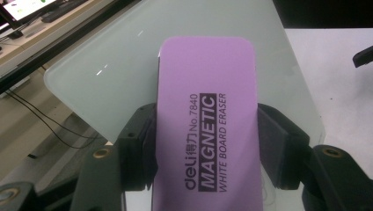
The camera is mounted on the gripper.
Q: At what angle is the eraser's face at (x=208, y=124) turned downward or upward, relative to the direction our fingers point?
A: upward by 28°
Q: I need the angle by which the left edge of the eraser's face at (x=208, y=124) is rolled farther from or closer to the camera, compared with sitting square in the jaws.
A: closer to the camera by 2°
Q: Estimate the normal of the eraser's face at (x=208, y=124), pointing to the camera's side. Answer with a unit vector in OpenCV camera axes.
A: x=0.04, y=-0.19, z=-0.98
